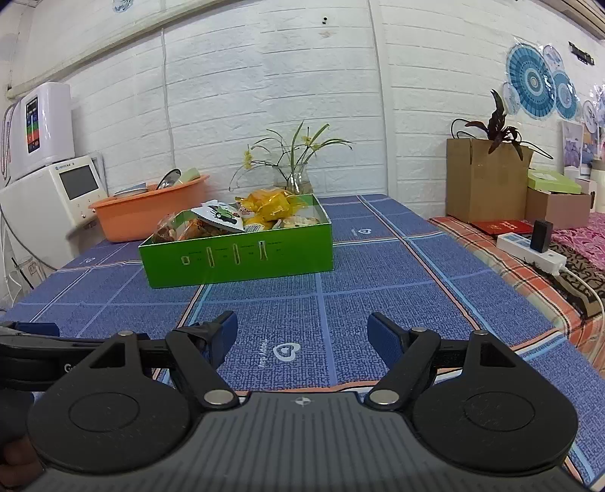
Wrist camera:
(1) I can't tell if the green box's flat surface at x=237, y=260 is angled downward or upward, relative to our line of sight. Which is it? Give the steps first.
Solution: Normal (right, down, forward): x=0.07, y=0.38, z=-0.92
Result: downward
